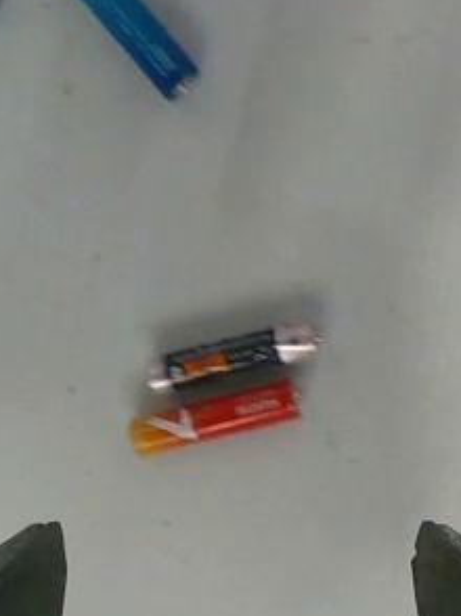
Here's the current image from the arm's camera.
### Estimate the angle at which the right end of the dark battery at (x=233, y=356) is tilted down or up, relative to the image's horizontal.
up by 13 deg

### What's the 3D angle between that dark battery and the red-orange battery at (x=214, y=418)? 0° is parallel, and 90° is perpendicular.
3 deg

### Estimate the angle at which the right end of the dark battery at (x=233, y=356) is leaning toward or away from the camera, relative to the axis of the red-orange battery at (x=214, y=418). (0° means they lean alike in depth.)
away by 2 deg

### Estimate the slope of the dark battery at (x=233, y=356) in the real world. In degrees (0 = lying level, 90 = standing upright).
2 deg

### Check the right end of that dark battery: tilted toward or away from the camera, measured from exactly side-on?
toward

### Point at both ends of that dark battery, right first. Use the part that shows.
(x=319, y=336) and (x=147, y=377)

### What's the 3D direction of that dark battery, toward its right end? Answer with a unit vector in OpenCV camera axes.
(0.96, -0.23, -0.13)

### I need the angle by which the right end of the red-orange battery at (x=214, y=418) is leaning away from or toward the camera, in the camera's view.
toward by 13 deg

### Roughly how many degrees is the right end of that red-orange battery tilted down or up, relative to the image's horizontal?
up by 15 deg

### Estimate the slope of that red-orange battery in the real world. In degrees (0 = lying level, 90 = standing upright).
1 deg

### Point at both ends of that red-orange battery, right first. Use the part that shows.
(x=296, y=396) and (x=131, y=439)

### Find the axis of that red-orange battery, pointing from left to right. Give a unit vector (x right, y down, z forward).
(0.95, -0.27, -0.17)

